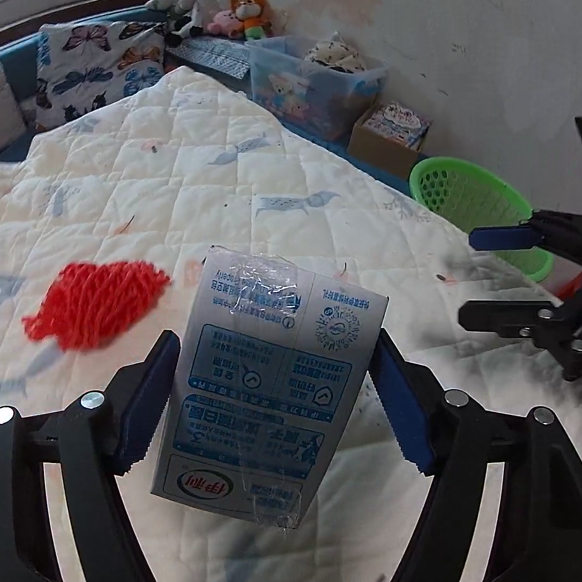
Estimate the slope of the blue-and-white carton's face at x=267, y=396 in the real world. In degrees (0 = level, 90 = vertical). 40 deg
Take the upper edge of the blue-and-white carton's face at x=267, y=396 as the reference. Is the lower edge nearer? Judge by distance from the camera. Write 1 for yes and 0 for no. 0
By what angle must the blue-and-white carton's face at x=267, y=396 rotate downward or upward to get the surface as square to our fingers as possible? turn it 17 deg down
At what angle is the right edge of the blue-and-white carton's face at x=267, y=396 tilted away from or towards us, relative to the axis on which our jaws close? 1 deg away
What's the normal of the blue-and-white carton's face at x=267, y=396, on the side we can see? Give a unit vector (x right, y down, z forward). x=0.09, y=0.10, z=-0.99
